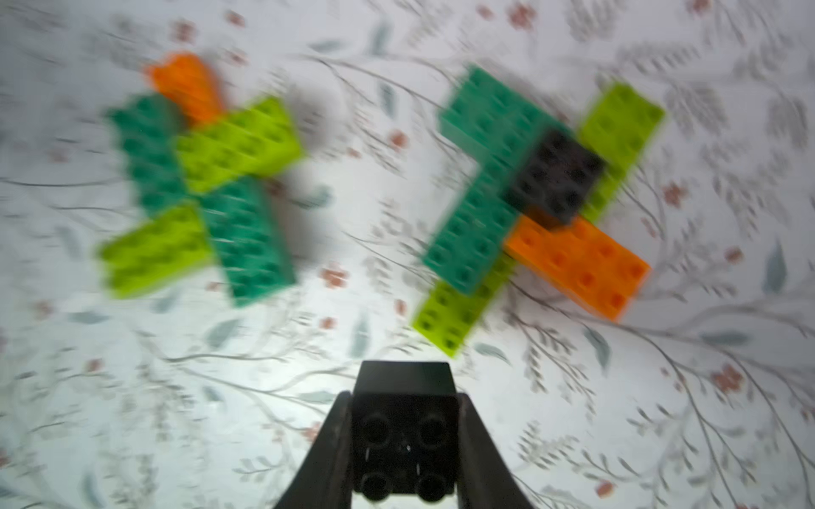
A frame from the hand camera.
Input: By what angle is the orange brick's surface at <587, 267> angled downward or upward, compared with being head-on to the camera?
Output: 0°
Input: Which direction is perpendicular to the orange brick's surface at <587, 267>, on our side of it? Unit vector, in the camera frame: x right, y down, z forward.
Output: (-0.06, -0.03, -1.00)
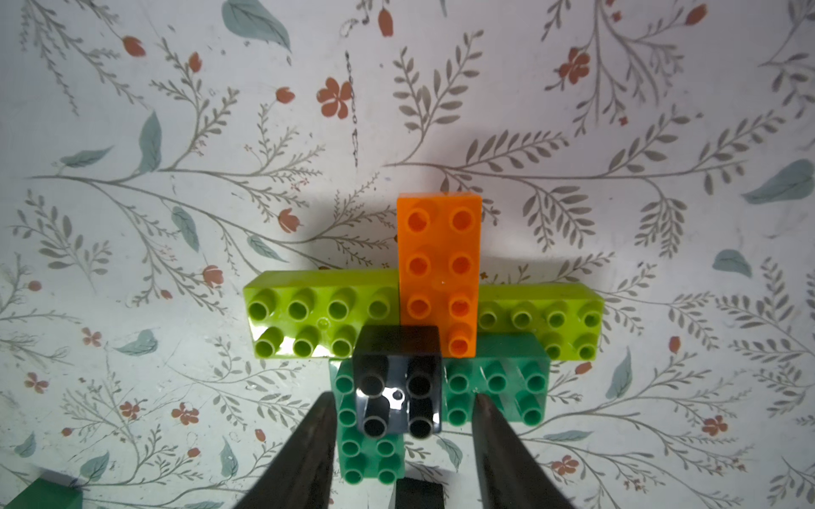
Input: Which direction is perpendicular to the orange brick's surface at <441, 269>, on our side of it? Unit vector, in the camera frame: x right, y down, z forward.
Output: (0.00, 0.26, -0.97)
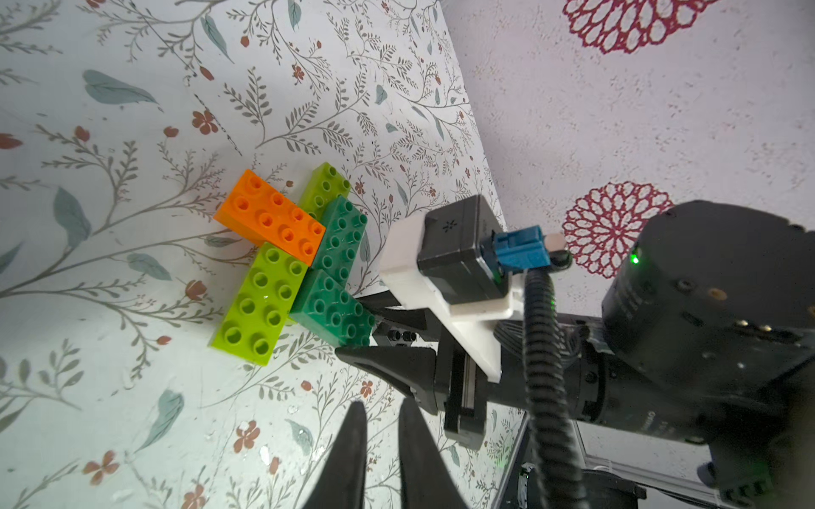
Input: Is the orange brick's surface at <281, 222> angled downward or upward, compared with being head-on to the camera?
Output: up
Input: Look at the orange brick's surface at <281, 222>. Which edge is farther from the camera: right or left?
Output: right
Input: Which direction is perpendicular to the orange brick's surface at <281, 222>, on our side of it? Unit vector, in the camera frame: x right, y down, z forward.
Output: (0.70, -0.17, -0.70)
